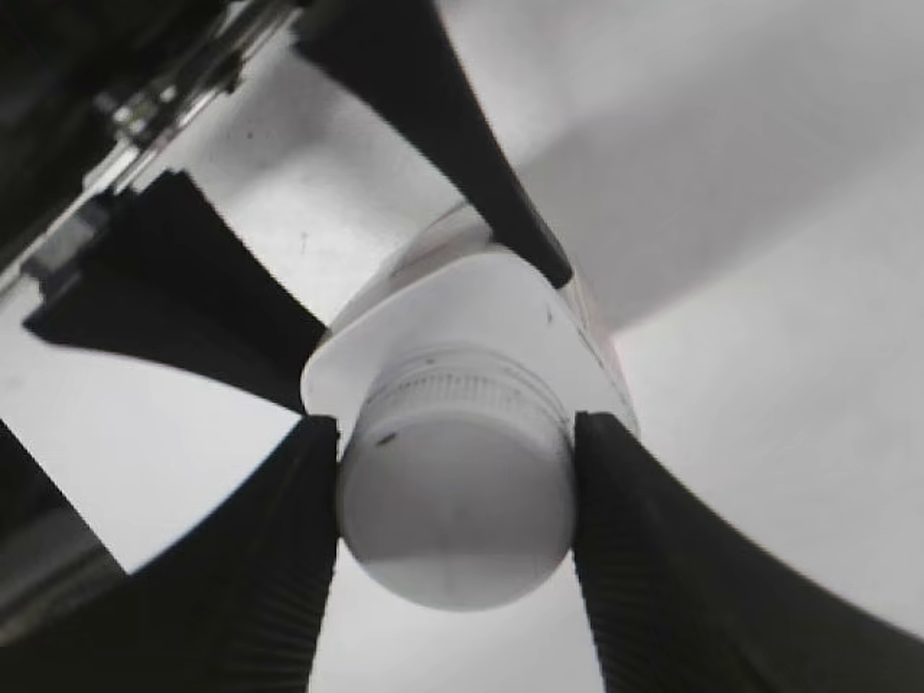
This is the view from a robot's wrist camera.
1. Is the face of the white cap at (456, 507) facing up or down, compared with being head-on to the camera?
down
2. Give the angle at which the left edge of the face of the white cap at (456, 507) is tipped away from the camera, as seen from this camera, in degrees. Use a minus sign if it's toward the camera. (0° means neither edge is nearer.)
6
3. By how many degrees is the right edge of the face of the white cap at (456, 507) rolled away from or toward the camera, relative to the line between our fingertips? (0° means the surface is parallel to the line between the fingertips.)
toward by 7 degrees
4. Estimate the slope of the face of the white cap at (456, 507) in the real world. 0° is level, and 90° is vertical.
5 degrees
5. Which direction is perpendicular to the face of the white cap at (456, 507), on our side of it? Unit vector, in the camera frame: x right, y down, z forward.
[-0.09, 0.26, -0.96]
